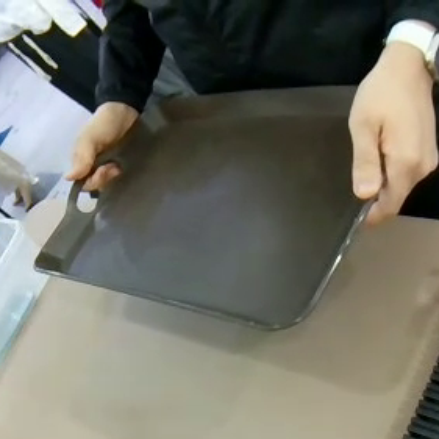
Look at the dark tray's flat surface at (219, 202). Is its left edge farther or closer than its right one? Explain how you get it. Normal (right, down, forward): x=-0.57, y=-0.56, z=-0.60
Result: farther
